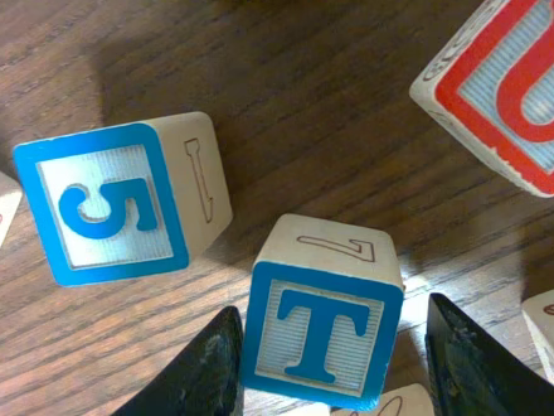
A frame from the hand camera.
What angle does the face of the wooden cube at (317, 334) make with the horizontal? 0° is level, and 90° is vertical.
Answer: 1 degree.
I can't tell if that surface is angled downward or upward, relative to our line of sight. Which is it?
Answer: Down.
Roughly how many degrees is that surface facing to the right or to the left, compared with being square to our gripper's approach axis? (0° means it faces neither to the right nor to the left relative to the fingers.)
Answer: 4 degrees left.
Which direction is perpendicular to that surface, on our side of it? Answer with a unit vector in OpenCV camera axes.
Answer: x=-0.18, y=0.25, z=-0.95
